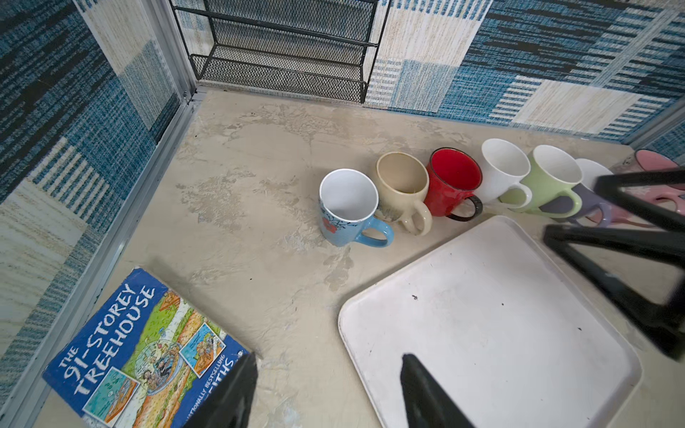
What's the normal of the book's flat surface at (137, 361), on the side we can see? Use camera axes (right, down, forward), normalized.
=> (0.12, -0.45, -0.89)
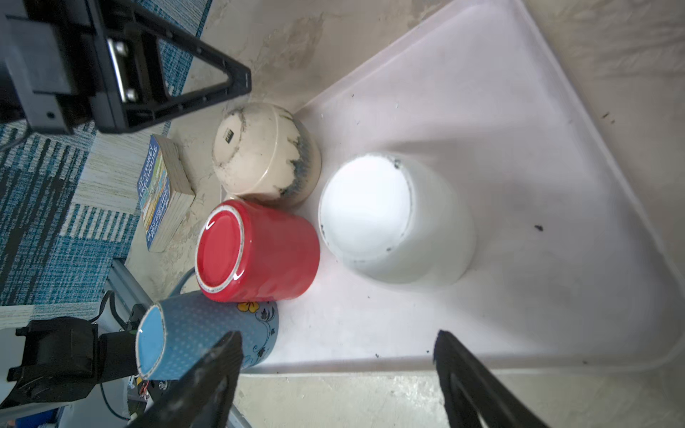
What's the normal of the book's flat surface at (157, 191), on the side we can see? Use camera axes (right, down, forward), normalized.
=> (-0.59, -0.13, -0.80)
